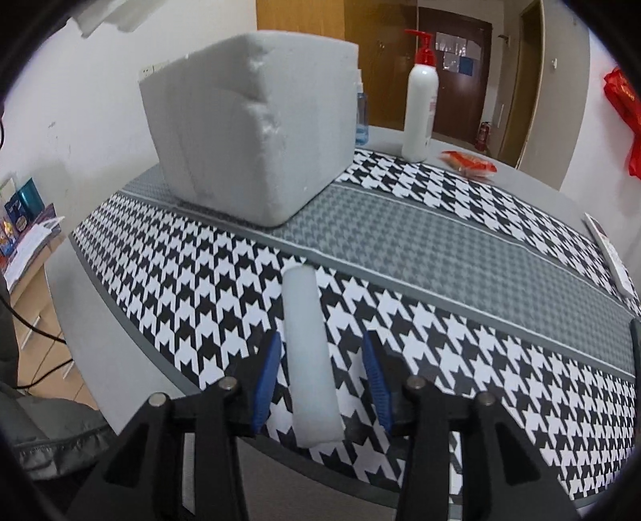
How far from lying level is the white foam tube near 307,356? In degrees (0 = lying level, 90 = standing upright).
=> 3°
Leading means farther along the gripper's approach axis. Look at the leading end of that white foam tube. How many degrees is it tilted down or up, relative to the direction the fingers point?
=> 36° up
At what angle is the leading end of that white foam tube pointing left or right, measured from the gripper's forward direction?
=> 10° left
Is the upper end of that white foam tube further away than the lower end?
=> yes
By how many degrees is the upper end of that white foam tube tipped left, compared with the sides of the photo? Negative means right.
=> 8
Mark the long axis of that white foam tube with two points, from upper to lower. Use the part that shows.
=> 297,266 and 320,445
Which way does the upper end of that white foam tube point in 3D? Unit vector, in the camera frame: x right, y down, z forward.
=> [-0.14, -0.73, 0.67]
